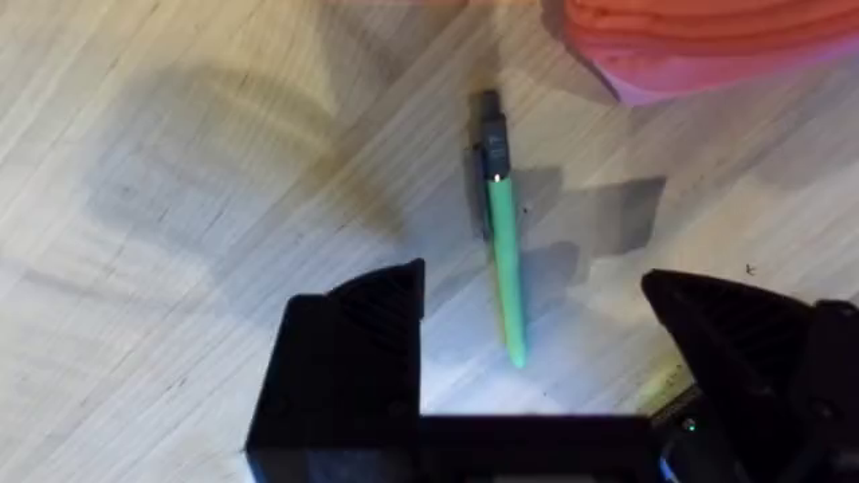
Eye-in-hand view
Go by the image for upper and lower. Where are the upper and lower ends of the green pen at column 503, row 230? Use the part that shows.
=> column 487, row 91 and column 519, row 367
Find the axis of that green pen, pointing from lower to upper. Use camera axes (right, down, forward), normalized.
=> (-0.18, -0.80, -0.57)
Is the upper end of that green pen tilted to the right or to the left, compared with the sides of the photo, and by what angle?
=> 6 degrees to the left.
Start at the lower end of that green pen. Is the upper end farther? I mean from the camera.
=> No.
